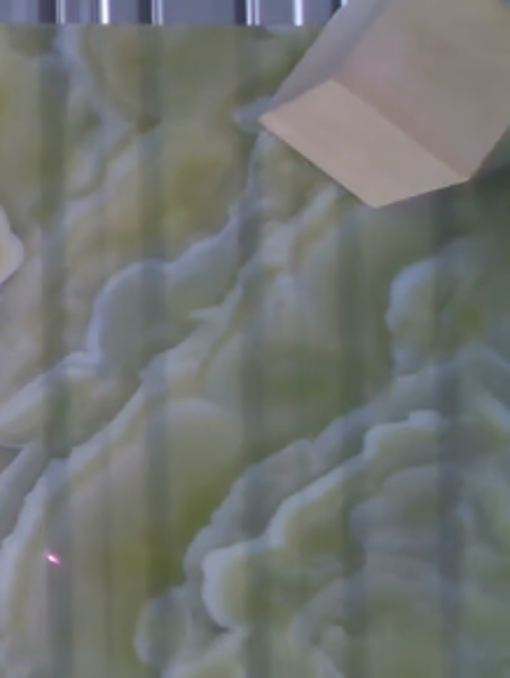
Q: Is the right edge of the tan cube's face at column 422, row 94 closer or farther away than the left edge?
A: Farther away
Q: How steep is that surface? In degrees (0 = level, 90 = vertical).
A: 2°
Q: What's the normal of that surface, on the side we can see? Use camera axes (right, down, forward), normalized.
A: [0.40, -0.04, -0.92]
